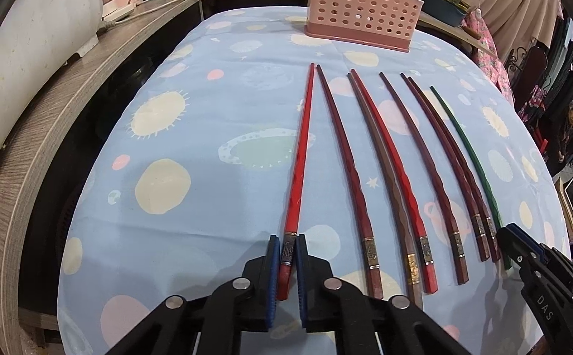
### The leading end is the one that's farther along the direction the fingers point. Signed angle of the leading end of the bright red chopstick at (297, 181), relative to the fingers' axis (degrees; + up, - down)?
44

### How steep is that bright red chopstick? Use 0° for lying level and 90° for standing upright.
0 degrees

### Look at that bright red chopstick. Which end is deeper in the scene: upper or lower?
Upper

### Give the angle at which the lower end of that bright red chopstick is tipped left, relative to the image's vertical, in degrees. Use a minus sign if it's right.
8

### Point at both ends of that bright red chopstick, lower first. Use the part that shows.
(280, 300) and (312, 63)

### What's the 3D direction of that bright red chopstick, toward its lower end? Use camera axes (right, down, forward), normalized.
[-0.14, 0.84, -0.53]

